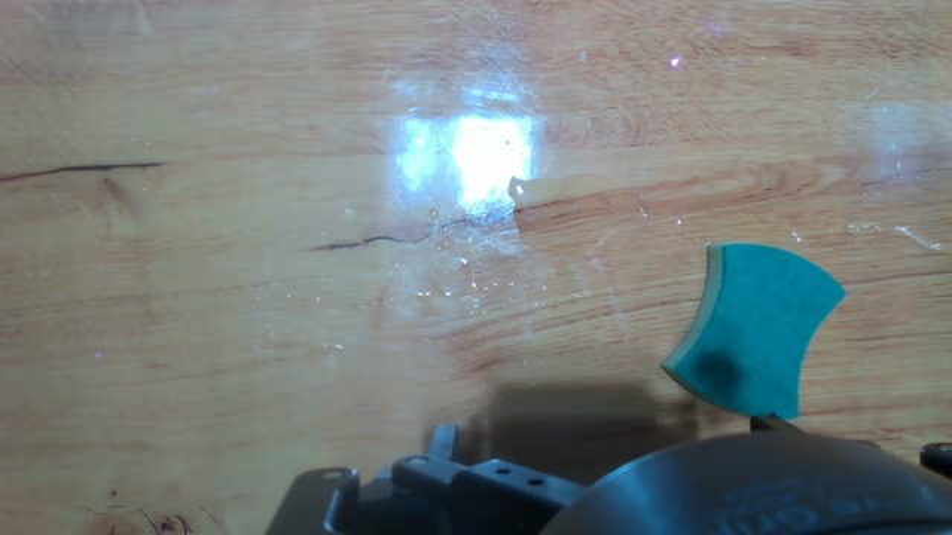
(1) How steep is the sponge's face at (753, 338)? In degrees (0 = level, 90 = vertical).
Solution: 7 deg.
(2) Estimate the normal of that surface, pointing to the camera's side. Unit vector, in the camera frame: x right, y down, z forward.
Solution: (-0.15, 0.04, -0.99)
